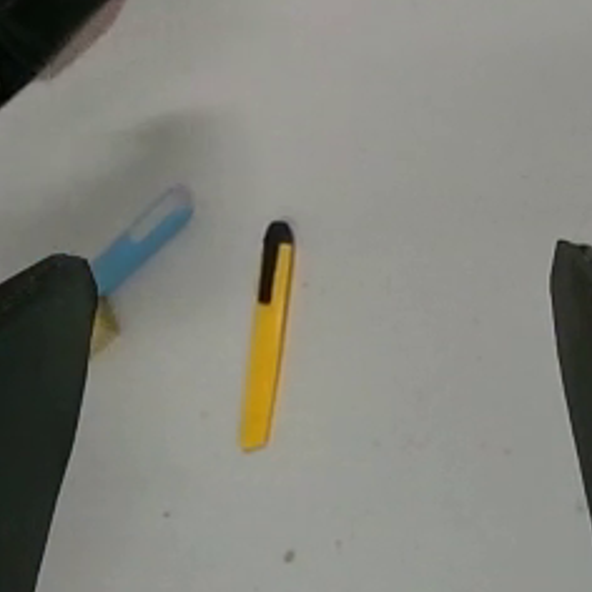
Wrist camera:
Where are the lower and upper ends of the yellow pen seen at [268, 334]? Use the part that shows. [253, 451] and [282, 221]
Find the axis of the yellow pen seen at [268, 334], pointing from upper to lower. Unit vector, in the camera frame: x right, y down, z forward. x=-0.12, y=0.99, z=-0.05
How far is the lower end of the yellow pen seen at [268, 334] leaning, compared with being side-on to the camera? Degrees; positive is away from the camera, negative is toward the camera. -1
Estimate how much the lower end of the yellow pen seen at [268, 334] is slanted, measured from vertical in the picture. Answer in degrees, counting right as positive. -7
